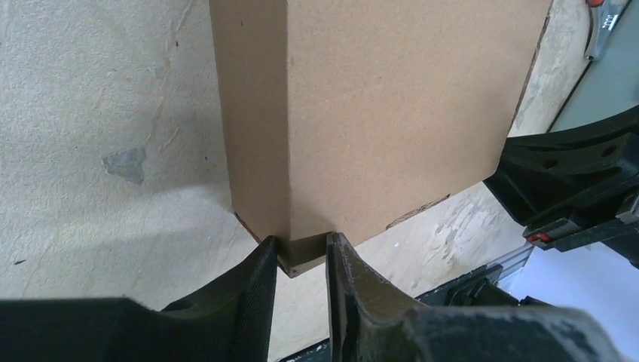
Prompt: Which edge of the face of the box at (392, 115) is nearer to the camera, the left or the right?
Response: left

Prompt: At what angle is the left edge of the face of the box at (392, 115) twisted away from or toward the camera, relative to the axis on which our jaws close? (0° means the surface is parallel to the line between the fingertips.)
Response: 37 degrees toward

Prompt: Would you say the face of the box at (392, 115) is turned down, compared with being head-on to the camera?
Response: yes

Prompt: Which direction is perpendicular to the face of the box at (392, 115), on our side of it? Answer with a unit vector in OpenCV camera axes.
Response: (0.60, 0.40, -0.69)

